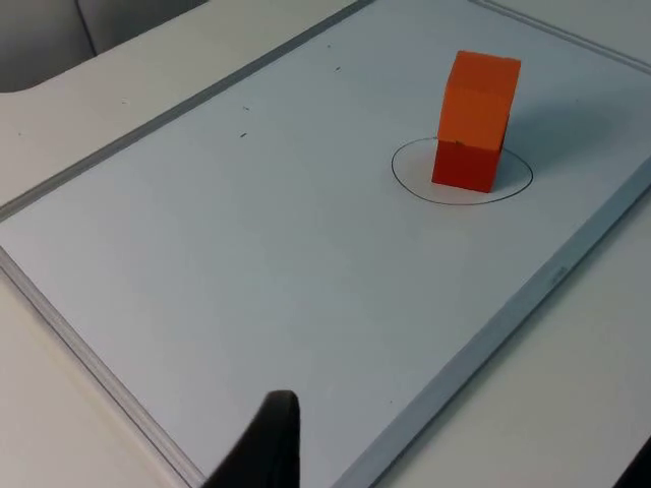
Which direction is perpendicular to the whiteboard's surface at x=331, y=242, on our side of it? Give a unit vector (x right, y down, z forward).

x=-0.06, y=-0.65, z=-0.76

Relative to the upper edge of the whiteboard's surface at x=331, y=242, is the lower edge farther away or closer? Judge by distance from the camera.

closer

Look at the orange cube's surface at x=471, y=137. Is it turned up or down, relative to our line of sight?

down

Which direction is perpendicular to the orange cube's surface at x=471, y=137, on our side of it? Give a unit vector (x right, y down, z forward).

x=-0.32, y=0.73, z=-0.61

